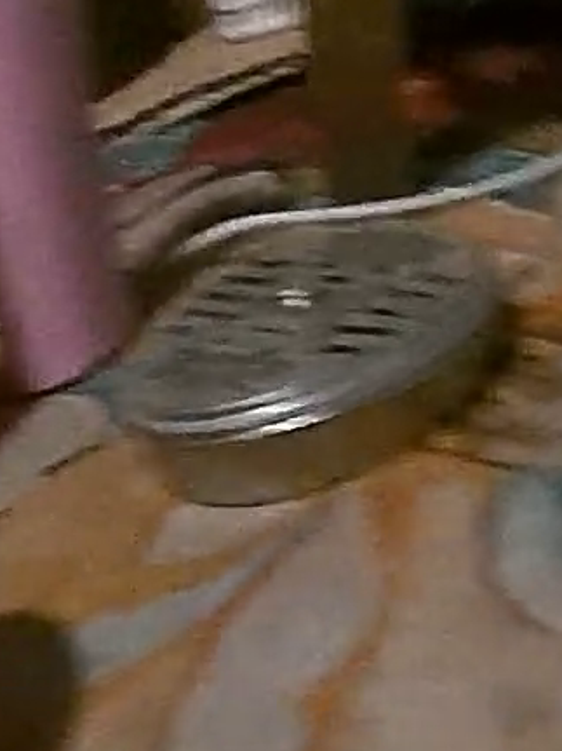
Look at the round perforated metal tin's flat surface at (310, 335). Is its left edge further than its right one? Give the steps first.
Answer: Normal (right, down, forward): [-0.26, -0.84, -0.48]
Result: Yes.
